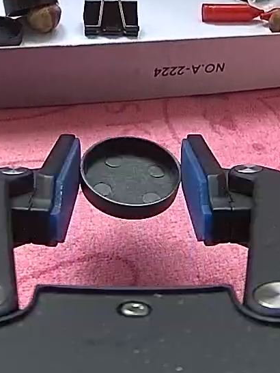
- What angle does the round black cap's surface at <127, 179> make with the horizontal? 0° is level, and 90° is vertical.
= 3 deg
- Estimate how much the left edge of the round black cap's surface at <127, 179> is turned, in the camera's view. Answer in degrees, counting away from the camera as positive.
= -5
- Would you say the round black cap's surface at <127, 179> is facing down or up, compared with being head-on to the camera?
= up
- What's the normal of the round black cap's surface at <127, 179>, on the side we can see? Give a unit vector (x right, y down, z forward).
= [0.07, -0.67, -0.74]
